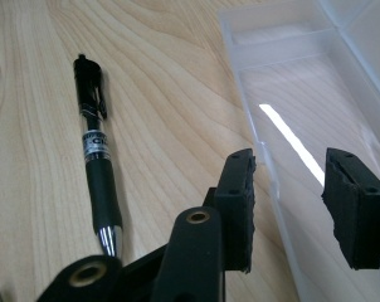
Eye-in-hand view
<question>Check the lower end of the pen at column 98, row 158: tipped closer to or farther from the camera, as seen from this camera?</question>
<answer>Closer.</answer>
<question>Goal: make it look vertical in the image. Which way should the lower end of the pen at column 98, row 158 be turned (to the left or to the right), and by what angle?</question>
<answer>Turn it left by 7°.</answer>
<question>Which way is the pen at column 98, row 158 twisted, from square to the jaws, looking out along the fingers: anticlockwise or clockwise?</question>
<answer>Anticlockwise.</answer>
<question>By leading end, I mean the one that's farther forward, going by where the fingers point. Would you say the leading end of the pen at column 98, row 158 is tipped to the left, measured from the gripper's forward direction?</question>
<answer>Yes.</answer>
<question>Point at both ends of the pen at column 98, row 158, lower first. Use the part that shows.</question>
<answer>column 111, row 259 and column 85, row 54</answer>
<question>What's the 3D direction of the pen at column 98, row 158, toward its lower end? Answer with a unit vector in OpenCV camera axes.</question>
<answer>(0.26, 0.77, -0.58)</answer>
